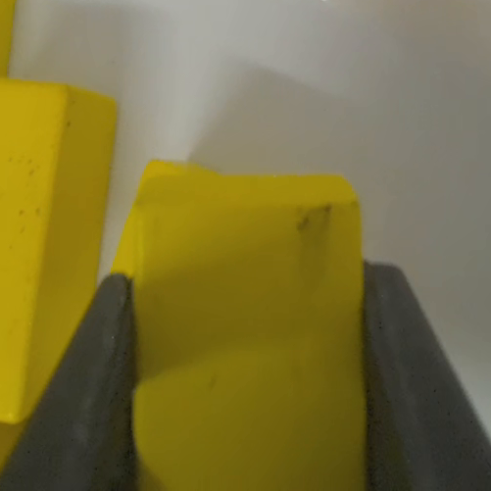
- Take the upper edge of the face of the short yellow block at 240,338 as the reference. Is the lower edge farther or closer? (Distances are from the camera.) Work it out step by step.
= Normal (right, down, forward): x=0.11, y=0.08, z=-0.99
Result: farther
